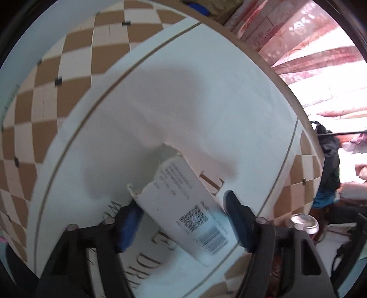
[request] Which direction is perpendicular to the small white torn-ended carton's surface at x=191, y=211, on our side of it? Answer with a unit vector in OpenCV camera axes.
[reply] [0.25, -0.09, -0.97]
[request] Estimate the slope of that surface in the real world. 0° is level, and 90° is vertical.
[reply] 0°.
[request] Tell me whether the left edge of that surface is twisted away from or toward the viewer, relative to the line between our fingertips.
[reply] Toward.
